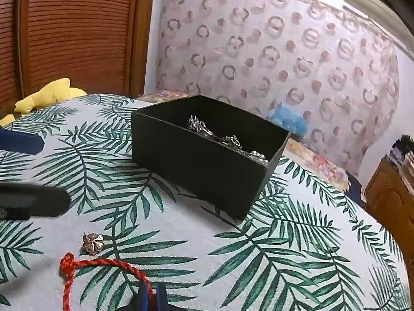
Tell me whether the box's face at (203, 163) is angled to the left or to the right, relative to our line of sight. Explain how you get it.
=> Normal (right, down, forward): (-0.47, 0.35, -0.81)
Result: to the left
